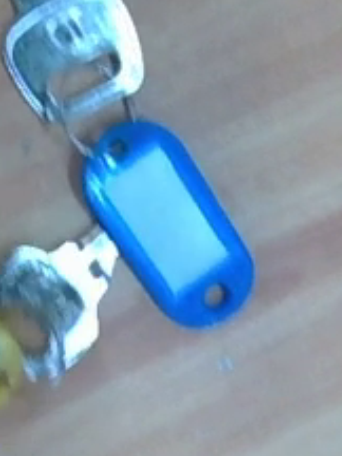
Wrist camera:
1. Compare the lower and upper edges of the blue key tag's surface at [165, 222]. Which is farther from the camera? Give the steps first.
Normal (right, down, forward): (0.28, 0.24, -0.93)
Result: the lower edge
